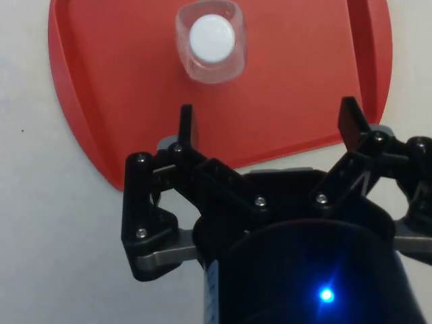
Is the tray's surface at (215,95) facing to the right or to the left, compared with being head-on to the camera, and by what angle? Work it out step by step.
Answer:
Normal (right, down, forward): x=0.01, y=0.25, z=-0.97
Result: 0°
